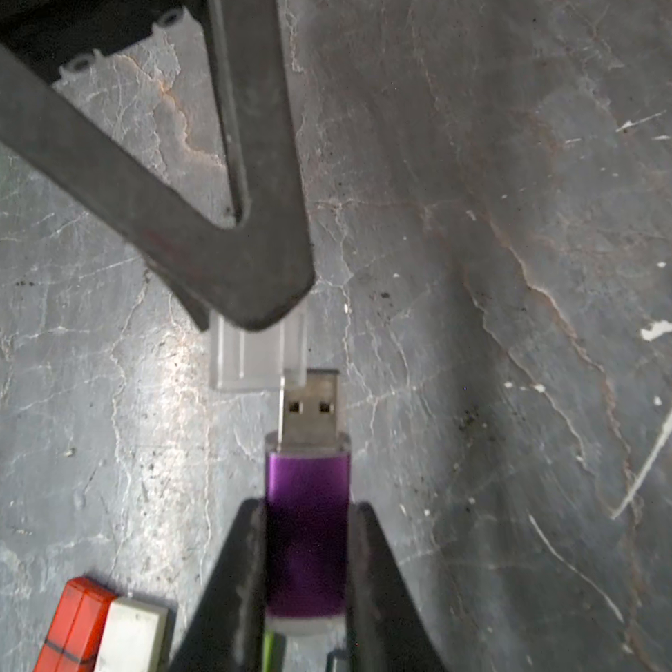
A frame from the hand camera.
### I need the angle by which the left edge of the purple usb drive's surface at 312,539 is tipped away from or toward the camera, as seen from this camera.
5 deg toward the camera.

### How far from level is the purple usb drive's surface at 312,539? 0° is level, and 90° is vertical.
20 deg.

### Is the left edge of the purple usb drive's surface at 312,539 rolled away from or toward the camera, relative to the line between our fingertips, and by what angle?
5 deg toward the camera.

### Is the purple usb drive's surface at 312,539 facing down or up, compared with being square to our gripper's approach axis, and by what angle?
32 deg up.

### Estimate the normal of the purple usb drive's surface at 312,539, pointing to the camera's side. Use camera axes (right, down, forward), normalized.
[0.14, 0.05, -0.99]

